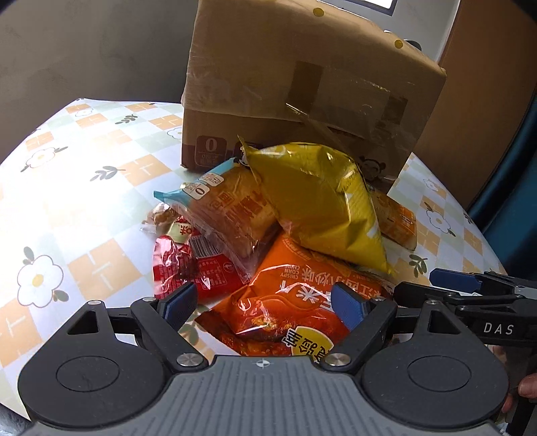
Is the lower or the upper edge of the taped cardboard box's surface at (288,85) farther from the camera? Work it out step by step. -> Normal (right, down, forward): x=0.02, y=0.72, z=-0.69
Result: The lower edge
